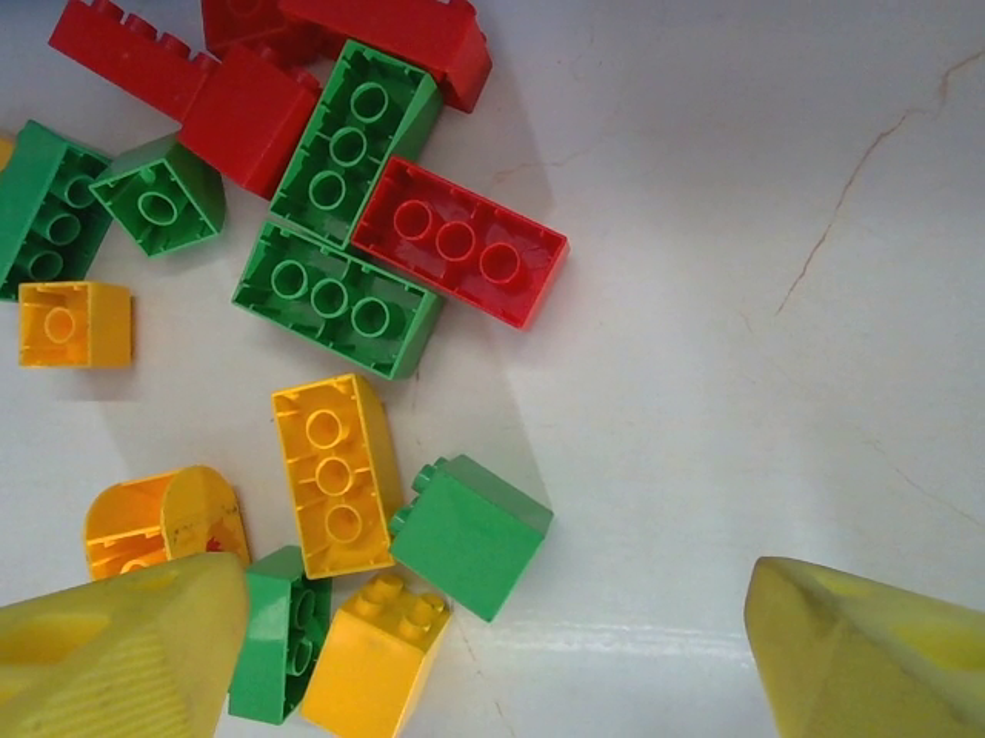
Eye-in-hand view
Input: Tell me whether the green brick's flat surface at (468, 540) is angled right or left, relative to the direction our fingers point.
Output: Left.
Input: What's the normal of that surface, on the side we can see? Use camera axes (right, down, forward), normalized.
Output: (-0.18, 0.00, -0.98)
